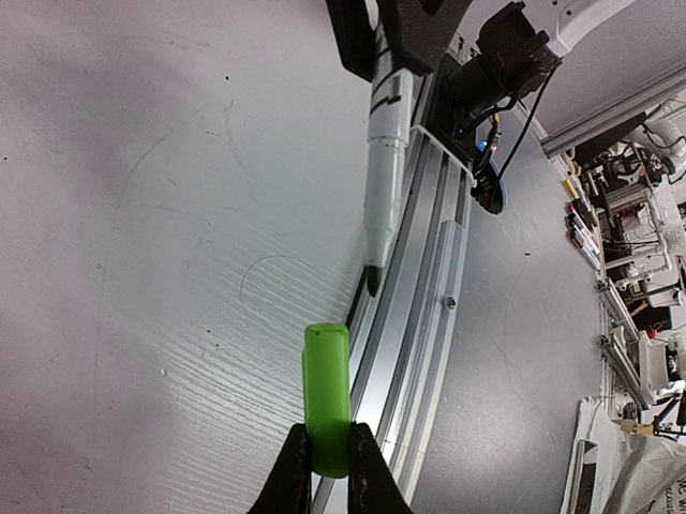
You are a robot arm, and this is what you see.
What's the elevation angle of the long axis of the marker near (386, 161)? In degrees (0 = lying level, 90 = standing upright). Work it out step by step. Ends: upper (392, 25); lower (375, 296)
Axis, lower to upper (right, down, forward): (0.08, -1.00, -0.06)
Up: (0.55, -0.30, -0.78)
Result: 22 degrees
